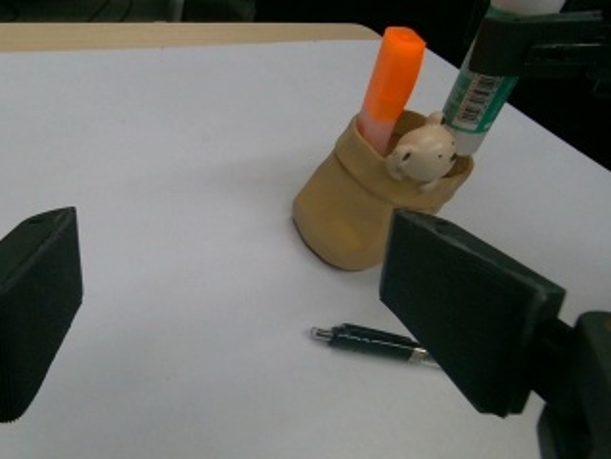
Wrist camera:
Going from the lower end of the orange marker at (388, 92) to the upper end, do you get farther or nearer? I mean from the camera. Nearer
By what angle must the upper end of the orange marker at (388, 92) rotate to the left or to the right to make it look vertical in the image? Turn it 22 degrees left
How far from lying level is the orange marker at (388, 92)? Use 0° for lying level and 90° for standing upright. 81 degrees
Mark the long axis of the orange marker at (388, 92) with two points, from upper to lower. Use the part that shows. (413, 28) and (365, 148)
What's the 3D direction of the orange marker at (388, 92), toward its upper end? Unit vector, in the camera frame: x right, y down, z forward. x=0.24, y=-0.72, z=-0.65
